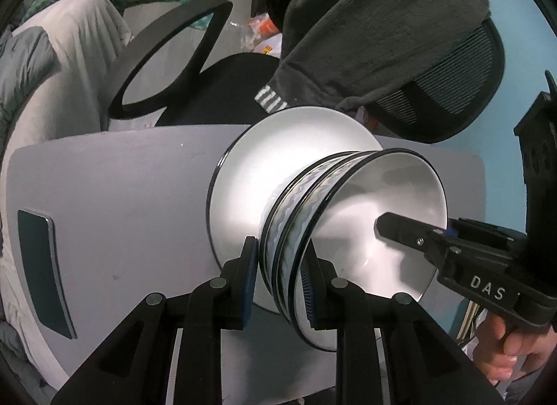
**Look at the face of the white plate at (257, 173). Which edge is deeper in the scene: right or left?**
right

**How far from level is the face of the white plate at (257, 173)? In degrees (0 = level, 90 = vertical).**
7°

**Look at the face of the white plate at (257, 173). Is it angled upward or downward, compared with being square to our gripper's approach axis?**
up

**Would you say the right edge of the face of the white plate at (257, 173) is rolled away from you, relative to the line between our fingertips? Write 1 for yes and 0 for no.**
1

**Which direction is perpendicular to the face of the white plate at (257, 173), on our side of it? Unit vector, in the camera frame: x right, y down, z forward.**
(0.35, 0.17, -0.92)

